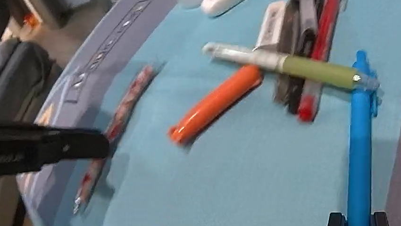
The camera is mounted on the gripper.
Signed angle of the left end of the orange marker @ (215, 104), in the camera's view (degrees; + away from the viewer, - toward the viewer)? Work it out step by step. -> Ends: left (173, 142); right (259, 68)
Axis, right to left (right, down, forward): x=-0.77, y=0.64, z=-0.04
Result: -6
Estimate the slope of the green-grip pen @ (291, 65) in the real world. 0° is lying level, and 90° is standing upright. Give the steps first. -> Ends: right (378, 87); left (203, 47)
Axis, left to right (right, down, forward): x=0.67, y=0.25, z=-0.70
Up: x=-0.50, y=-0.55, z=-0.67
Result: 0 degrees
